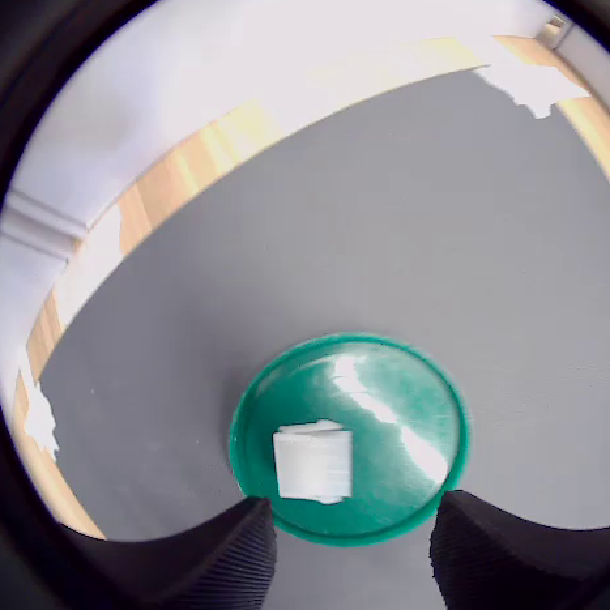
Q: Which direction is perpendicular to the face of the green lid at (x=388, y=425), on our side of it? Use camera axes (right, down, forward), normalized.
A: [-0.07, -0.07, -1.00]
